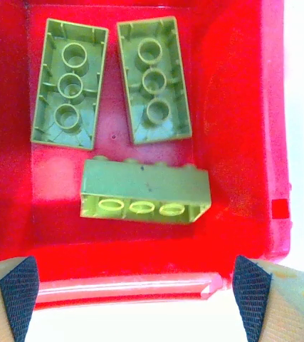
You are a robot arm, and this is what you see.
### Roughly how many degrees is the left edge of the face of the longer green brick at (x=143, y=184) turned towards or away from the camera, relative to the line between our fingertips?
Towards the camera by 7 deg.

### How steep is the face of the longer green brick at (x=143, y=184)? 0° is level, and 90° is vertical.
27 deg.

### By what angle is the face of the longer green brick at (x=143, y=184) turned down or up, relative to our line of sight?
Up by 23 deg.

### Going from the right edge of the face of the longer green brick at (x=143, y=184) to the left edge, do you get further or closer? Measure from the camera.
Closer.

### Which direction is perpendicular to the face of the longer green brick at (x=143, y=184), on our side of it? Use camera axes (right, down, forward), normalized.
x=0.17, y=-0.43, z=-0.89

